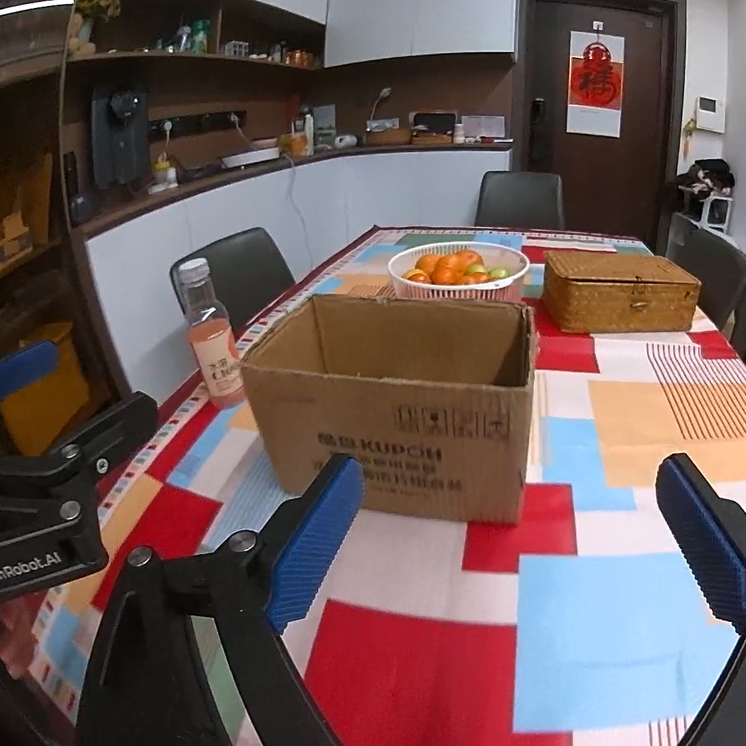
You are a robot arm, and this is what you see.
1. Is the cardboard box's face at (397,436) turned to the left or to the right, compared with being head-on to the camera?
to the left
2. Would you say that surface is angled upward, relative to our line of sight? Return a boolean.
false
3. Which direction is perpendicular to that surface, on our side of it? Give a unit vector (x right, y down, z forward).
x=-0.33, y=0.55, z=-0.76
